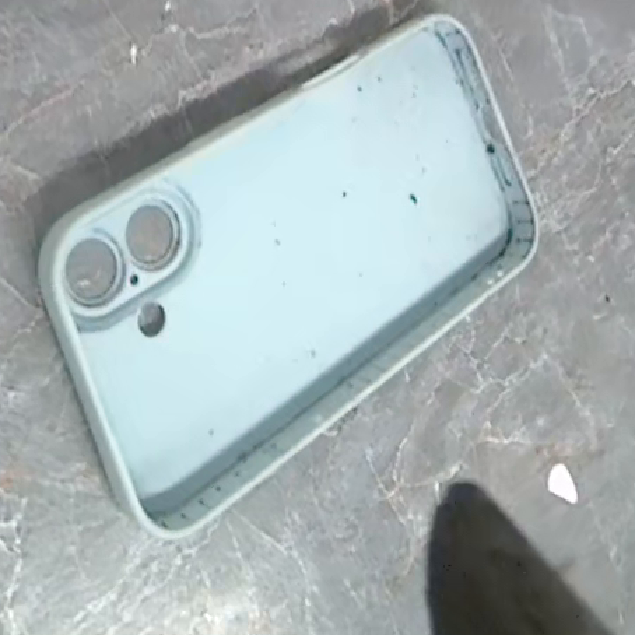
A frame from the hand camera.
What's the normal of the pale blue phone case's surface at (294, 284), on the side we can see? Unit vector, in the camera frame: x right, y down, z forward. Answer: [0.61, 0.09, -0.79]
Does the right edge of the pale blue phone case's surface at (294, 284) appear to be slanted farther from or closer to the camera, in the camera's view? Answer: Farther from the camera
